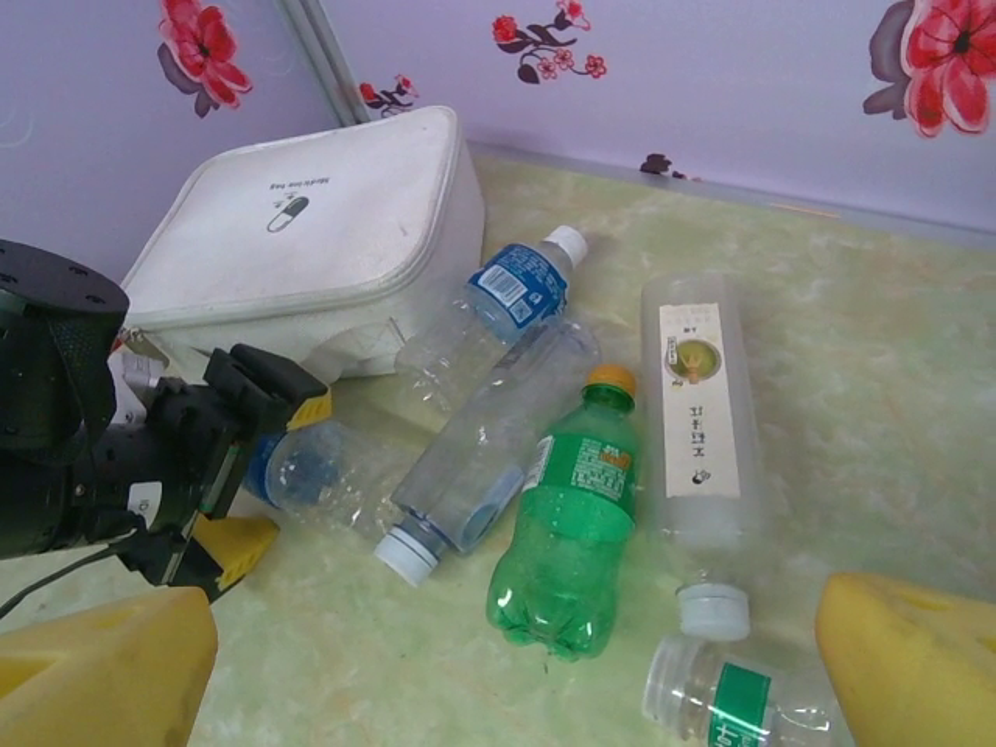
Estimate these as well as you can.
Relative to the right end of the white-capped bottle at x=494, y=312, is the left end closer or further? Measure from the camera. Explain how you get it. Ends: left x=412, y=390; right x=578, y=232
Axis, right to left (right, down, forward): [-0.67, 0.67, -0.31]
Result: Closer
